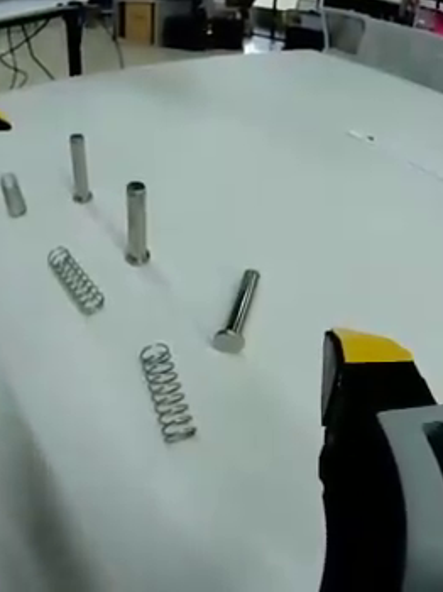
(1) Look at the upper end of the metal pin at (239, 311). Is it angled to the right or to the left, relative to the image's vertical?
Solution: right
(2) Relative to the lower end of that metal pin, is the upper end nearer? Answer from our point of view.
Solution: no
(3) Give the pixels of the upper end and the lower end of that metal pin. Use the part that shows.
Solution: (253, 269) and (225, 352)
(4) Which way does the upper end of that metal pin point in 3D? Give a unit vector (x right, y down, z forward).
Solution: [0.25, -0.64, 0.73]
